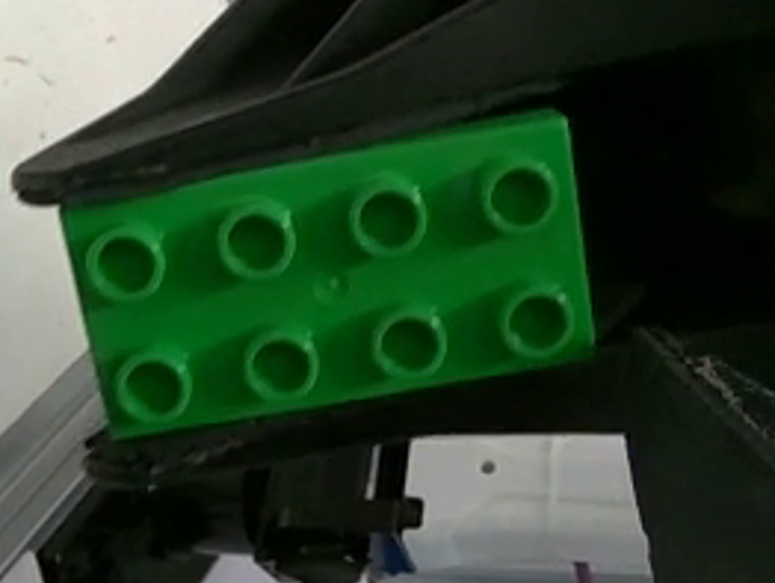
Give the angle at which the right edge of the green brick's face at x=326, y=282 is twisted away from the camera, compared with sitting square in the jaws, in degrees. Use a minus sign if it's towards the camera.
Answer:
2
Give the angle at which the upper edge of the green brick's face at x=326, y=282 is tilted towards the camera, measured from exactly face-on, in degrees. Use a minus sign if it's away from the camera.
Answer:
14
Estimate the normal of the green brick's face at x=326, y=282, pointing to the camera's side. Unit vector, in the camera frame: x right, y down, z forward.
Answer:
[0.06, 0.24, -0.97]
